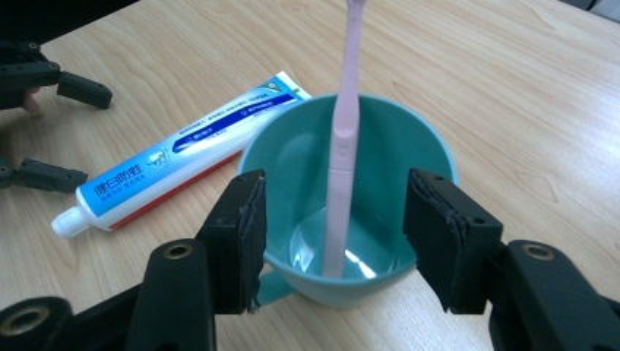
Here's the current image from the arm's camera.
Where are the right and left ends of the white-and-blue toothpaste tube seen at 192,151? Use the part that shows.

300,80 and 61,237

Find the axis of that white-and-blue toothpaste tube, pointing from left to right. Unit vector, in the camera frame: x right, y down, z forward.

x=0.72, y=-0.59, z=0.37

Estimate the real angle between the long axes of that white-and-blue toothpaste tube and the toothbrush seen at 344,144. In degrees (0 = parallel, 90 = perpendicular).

60 degrees.

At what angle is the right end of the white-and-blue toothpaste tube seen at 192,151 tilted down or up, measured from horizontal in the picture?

33 degrees up.

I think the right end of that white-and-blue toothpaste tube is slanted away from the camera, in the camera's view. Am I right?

Yes.

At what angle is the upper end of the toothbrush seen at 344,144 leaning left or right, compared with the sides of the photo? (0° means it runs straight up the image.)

5 degrees right.

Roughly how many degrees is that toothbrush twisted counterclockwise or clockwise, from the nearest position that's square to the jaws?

3 degrees clockwise.

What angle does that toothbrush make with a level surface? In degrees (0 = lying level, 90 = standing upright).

46 degrees.

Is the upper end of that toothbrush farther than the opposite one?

No.

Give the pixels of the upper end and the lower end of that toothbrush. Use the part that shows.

356,0 and 333,277

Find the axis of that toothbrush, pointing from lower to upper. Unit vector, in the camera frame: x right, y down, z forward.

x=0.05, y=-0.96, z=-0.27

